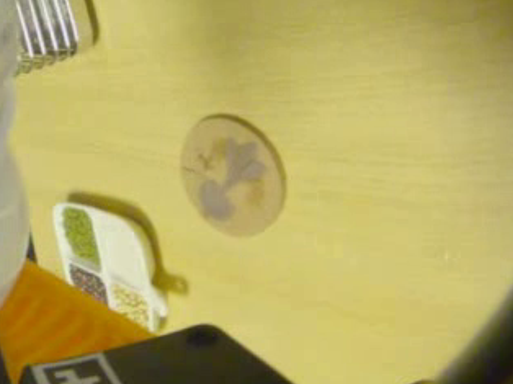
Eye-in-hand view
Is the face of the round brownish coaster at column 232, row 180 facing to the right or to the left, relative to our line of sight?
left

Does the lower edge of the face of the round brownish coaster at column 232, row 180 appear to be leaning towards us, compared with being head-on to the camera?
no

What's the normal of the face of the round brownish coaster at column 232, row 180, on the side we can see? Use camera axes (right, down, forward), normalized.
(-0.64, 0.43, -0.64)

